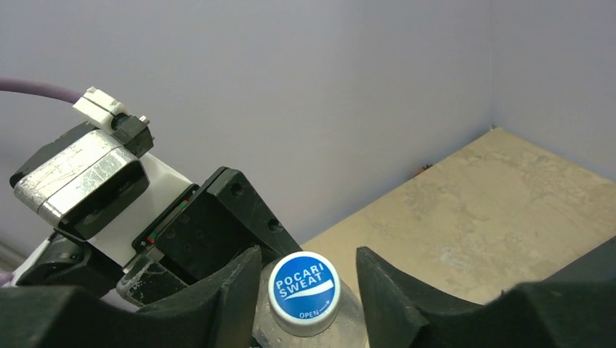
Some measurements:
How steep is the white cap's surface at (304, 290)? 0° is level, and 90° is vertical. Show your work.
Normal (right, down, forward): x=-0.06, y=-0.59, z=-0.81
Up: x=-0.38, y=-0.70, z=-0.60
Result: 23°

